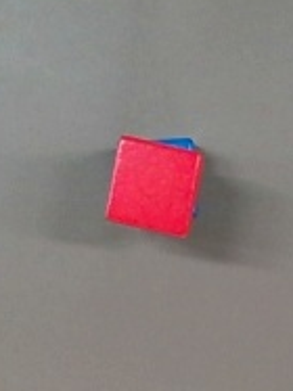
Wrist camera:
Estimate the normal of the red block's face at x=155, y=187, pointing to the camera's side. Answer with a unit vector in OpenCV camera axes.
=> (-0.14, -0.03, -0.99)
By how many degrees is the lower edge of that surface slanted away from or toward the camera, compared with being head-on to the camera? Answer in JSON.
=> {"direction": "toward", "degrees": 3}
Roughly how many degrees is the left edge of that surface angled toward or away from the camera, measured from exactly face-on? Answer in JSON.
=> {"direction": "away", "degrees": 8}
